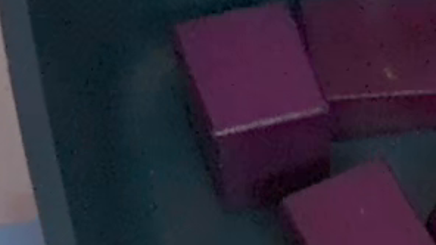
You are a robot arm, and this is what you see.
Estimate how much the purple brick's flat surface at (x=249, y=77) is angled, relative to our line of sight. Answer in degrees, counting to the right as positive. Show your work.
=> Normal (right, down, forward): (-0.11, -0.58, -0.81)
Result: -6
